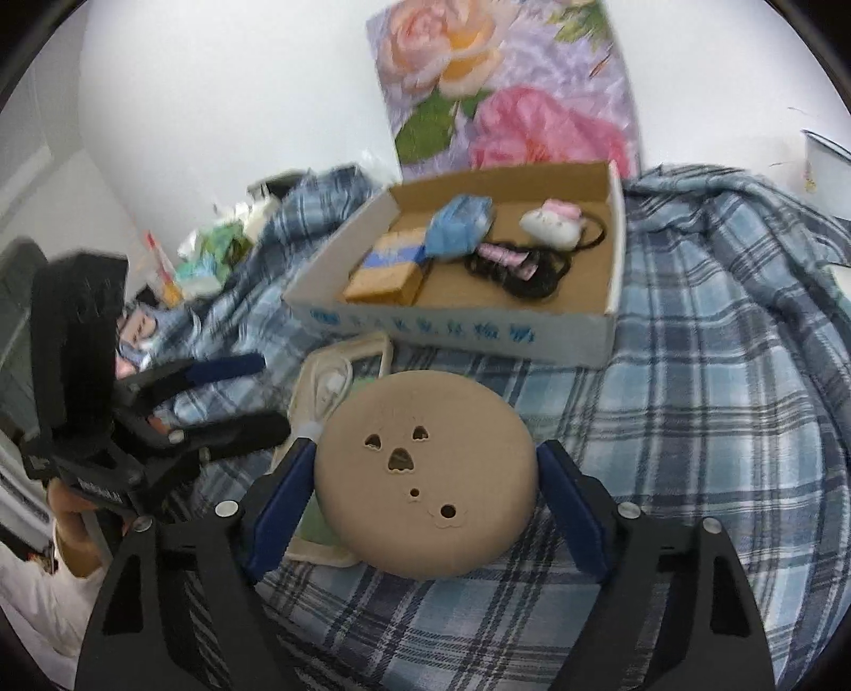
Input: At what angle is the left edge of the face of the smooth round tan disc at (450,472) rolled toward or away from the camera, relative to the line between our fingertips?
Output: 0 degrees
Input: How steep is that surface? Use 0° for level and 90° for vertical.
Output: 22 degrees
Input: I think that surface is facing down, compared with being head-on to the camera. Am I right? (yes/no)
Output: no
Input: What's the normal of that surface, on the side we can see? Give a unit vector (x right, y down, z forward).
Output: (0.01, -0.66, -0.75)
